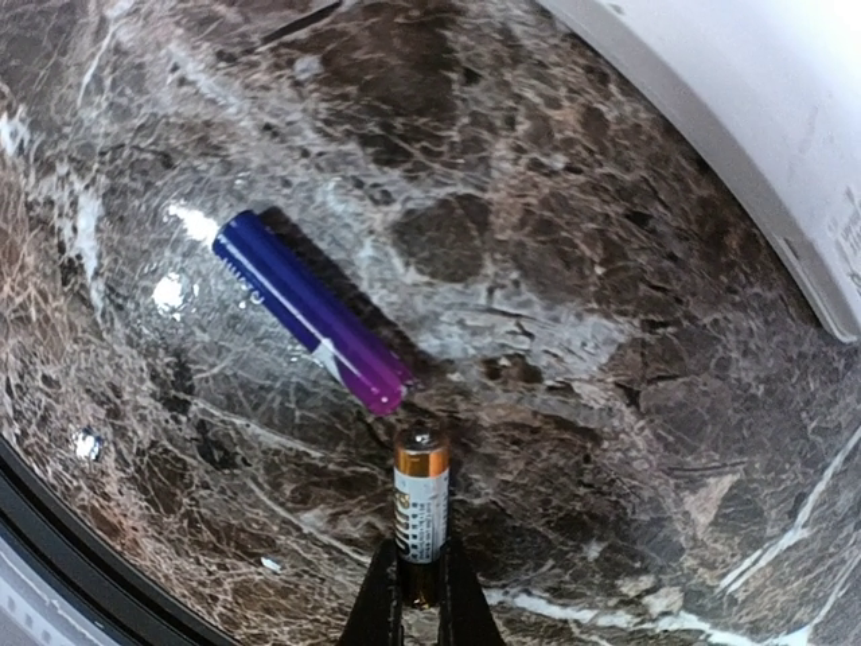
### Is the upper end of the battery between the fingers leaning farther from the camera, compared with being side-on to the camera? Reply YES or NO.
NO

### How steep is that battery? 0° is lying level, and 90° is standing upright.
1°

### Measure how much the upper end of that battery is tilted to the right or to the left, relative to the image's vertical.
1° to the right

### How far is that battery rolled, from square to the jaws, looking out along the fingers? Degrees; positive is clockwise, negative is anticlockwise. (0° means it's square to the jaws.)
1

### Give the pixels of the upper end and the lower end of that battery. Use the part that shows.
<421, 427> and <418, 607>

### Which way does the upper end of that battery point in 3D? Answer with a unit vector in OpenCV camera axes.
(0.02, -0.98, -0.22)

